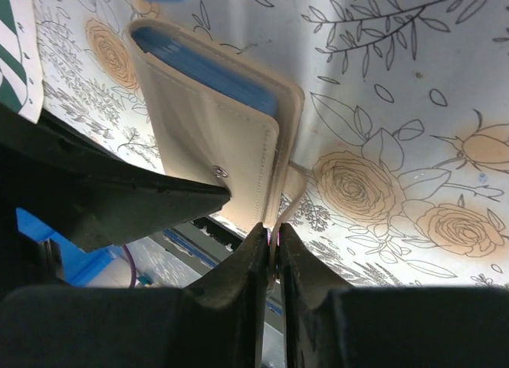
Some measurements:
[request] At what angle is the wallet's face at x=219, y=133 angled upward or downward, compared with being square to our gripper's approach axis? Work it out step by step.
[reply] Normal (right, down, forward): x=-0.53, y=0.68, z=-0.51
Fingers: x=0.04, y=-0.76, z=0.65
Result: 2° downward
